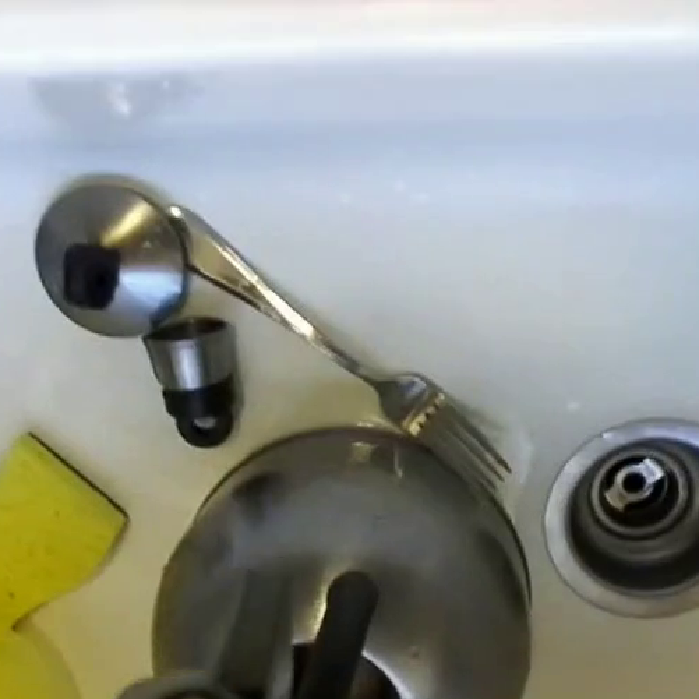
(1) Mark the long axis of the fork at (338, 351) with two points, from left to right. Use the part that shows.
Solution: (158, 218) and (510, 477)
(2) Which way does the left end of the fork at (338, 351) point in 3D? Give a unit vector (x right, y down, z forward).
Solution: x=-0.81, y=-0.59, z=-0.02
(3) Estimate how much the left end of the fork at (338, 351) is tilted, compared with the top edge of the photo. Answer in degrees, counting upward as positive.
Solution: 36
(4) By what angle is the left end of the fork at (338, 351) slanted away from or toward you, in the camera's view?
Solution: 1 degree toward me
